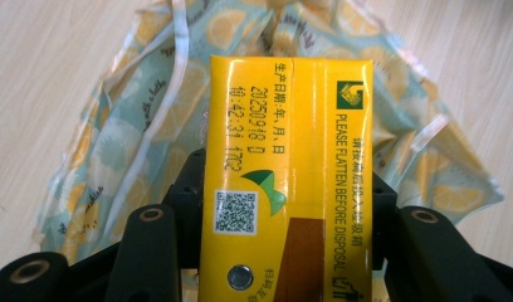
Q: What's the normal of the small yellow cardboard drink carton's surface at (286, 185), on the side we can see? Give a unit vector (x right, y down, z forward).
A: x=0.04, y=-0.11, z=-0.99
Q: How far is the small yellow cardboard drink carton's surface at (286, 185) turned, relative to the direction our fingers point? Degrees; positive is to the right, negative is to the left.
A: 0
